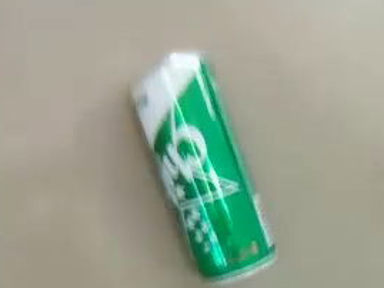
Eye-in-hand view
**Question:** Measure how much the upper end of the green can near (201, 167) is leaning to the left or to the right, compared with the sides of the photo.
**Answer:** 20 deg left

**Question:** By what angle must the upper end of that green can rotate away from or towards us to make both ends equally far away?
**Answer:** 0 deg

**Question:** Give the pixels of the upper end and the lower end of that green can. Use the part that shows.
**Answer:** (161, 57) and (241, 278)

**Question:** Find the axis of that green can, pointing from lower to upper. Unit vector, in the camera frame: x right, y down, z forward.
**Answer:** x=-0.34, y=-0.94, z=0.05

